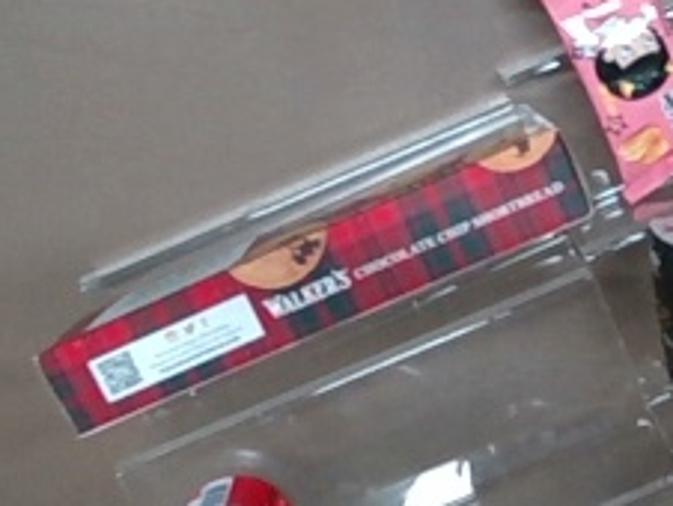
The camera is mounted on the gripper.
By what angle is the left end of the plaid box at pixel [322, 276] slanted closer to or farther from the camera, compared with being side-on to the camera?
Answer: 11 degrees farther
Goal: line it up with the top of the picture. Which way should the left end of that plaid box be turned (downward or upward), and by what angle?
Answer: Turn it 23 degrees up
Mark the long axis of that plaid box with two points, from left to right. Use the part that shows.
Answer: [52, 392] and [575, 167]
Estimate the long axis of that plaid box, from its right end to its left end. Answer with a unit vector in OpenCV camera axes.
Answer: x=-0.91, y=0.39, z=0.16
